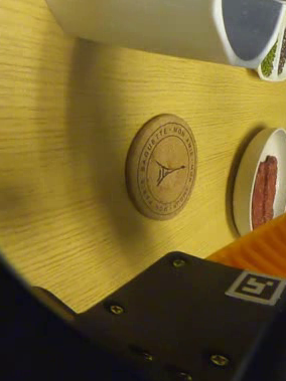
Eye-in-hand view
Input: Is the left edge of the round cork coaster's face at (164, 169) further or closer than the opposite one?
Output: Closer.
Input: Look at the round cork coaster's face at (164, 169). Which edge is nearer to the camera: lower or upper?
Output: Upper.
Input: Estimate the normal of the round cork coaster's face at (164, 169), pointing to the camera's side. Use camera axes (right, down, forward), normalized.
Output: (0.76, 0.19, -0.62)
